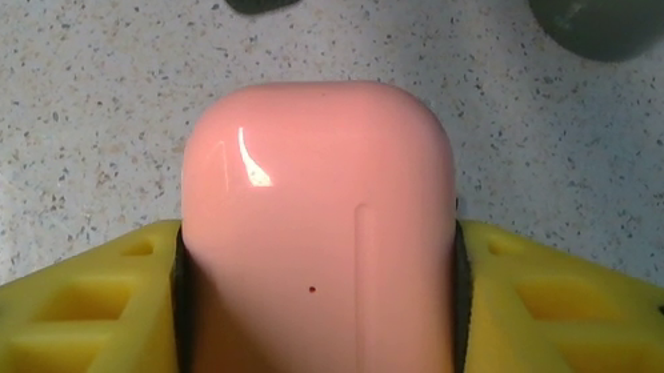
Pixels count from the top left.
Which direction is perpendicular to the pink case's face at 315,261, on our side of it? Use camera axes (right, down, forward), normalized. [-0.04, 0.19, -0.98]
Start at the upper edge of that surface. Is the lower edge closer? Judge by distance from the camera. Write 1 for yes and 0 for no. 0
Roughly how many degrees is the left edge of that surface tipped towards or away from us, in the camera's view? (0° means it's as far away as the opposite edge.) 4 degrees away from us
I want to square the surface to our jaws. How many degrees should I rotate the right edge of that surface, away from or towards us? turn it 3 degrees away from us
